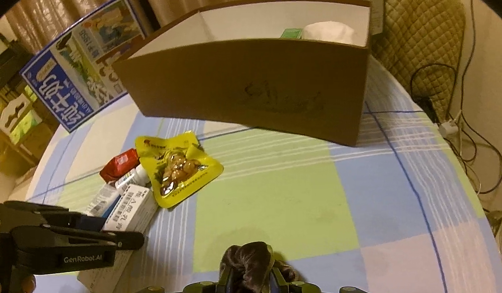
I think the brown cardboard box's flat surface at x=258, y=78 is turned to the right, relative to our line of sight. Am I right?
No.
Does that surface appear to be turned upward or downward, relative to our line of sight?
Down.
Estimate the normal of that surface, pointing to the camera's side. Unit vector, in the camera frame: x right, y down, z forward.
(-0.41, 0.73, -0.55)
